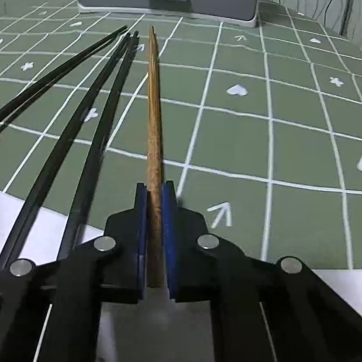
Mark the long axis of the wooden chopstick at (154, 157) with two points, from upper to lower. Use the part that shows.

(152, 26) and (156, 287)

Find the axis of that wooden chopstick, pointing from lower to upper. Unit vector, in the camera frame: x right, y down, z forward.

(-0.07, -0.81, 0.58)

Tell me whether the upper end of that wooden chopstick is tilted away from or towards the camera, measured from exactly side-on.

Away

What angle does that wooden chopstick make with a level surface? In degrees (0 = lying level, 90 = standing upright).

1 deg

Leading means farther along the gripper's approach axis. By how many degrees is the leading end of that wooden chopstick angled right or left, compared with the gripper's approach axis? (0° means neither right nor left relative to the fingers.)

0 deg

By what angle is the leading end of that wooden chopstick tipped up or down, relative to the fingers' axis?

Up by 28 deg

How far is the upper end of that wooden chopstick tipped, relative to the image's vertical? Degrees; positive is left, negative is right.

1

